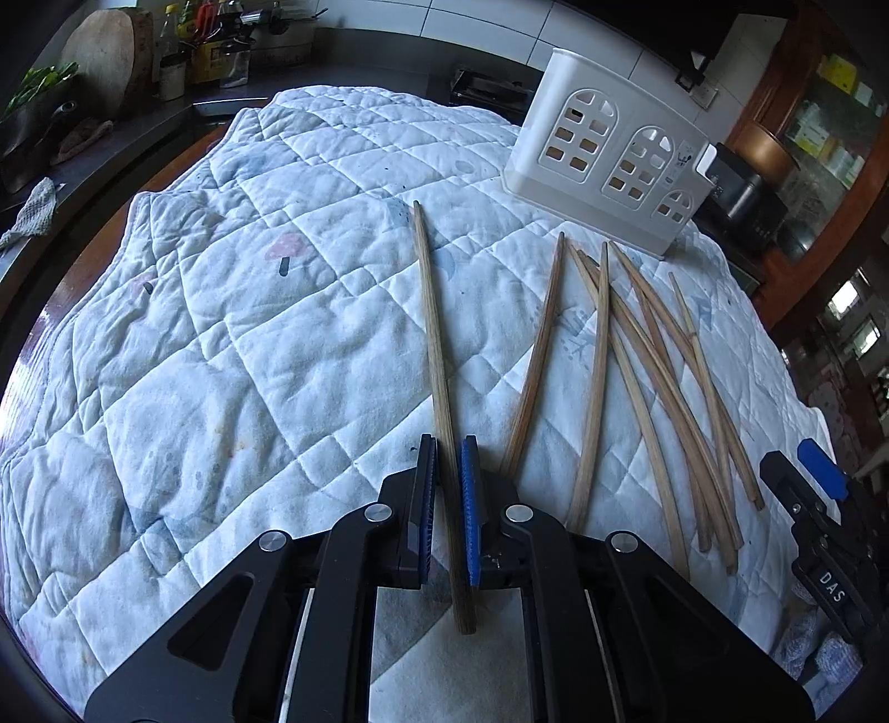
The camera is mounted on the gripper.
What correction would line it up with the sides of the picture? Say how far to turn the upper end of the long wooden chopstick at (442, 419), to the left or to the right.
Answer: turn it right by 7°
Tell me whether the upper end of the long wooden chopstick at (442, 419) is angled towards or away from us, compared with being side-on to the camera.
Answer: away
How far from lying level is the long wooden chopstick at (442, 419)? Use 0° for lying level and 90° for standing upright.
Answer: 0°
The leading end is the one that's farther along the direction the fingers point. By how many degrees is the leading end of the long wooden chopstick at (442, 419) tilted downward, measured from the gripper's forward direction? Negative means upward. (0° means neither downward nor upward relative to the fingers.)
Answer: -41
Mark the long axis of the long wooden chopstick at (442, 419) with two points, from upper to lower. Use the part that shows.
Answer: (419, 200) and (469, 634)
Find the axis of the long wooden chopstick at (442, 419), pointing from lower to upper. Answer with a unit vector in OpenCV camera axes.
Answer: x=-0.11, y=-0.83, z=0.54
